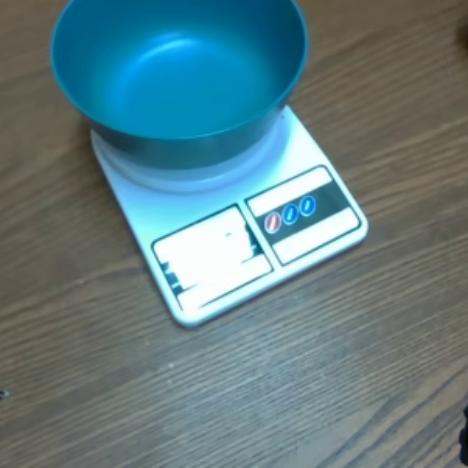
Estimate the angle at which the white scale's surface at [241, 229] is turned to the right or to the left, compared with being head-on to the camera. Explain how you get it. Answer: Normal (right, down, forward): [0.05, -0.35, -0.94]
Result: To the right by 4 degrees
